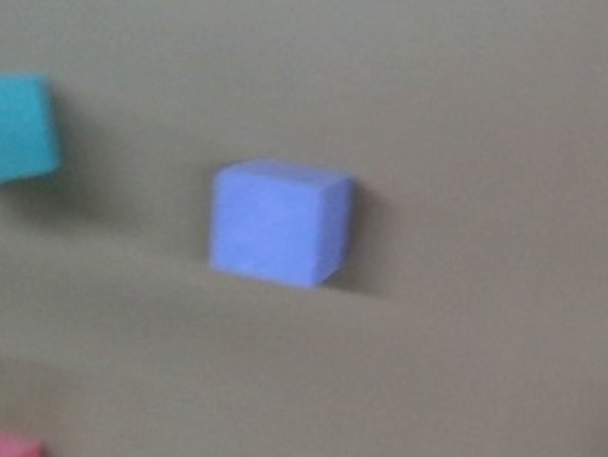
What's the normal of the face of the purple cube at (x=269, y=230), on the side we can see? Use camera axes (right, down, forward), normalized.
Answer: (-0.35, 0.15, -0.92)
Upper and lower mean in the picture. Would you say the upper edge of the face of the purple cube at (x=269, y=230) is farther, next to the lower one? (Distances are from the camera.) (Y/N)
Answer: N
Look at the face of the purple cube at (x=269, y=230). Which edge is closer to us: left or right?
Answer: right
